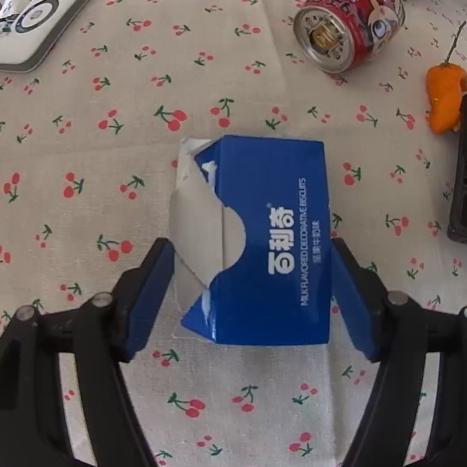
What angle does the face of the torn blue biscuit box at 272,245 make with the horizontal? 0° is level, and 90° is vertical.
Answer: 3 degrees
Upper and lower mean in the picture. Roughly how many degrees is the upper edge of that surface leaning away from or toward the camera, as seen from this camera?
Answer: Away from the camera by 5 degrees
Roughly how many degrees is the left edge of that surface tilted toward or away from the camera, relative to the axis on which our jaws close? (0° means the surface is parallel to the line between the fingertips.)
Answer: Toward the camera by 3 degrees
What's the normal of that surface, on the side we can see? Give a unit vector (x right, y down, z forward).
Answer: [0.02, -0.12, -0.99]
